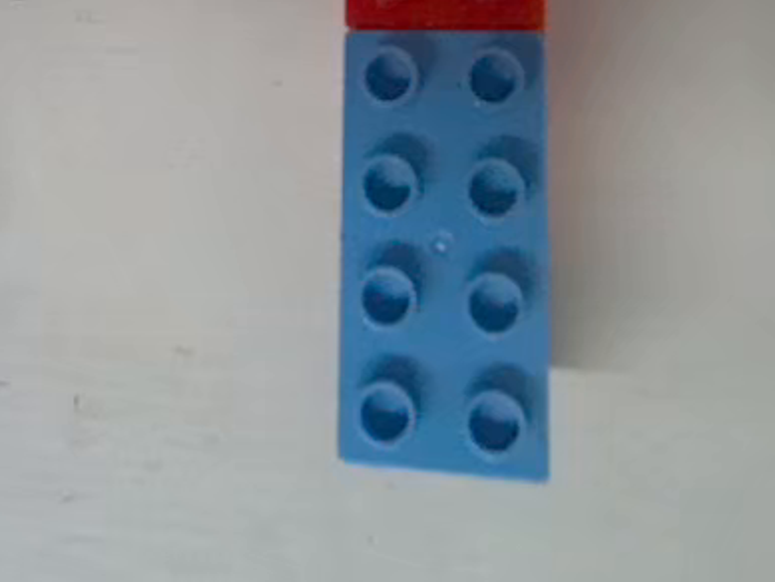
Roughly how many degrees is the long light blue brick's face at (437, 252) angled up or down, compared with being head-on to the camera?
0 degrees

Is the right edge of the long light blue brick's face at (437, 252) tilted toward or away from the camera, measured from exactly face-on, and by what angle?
toward by 4 degrees

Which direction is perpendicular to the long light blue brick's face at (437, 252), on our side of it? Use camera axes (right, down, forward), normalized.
[-0.10, 0.03, -0.99]

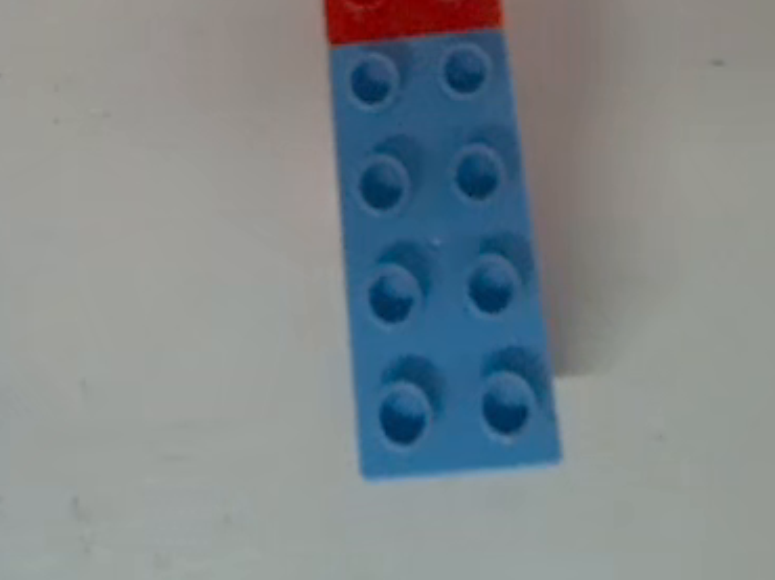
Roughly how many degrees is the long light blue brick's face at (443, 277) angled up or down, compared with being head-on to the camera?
up by 7 degrees

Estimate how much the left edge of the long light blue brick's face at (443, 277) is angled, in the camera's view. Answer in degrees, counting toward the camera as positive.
-1

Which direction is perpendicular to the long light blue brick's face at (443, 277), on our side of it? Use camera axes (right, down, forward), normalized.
[-0.06, -0.11, -0.99]

